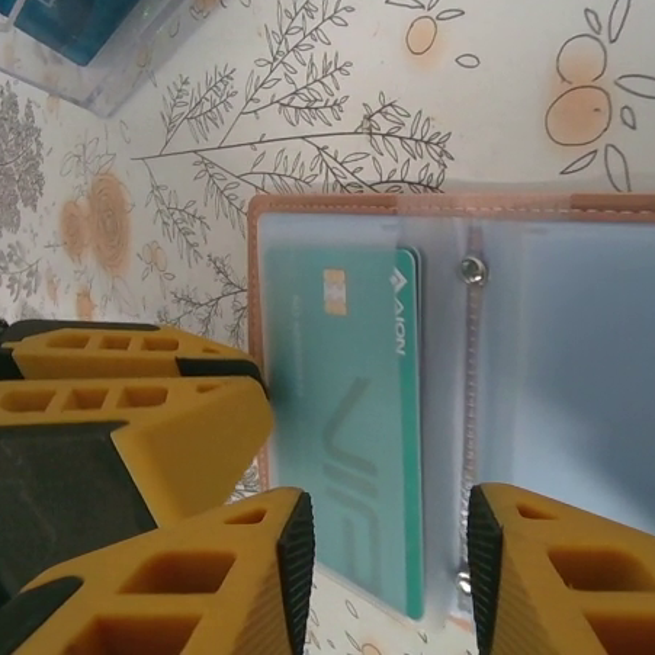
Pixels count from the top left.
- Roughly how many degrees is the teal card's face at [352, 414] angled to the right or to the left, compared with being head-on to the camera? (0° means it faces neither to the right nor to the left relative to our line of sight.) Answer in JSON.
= {"direction": "left", "degrees": 47}
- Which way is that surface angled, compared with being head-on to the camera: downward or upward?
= Down
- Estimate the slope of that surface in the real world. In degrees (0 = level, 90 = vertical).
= 1°
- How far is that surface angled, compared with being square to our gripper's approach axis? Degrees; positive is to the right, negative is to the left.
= -42
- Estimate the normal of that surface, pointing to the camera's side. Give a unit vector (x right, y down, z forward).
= [-0.73, 0.16, -0.66]
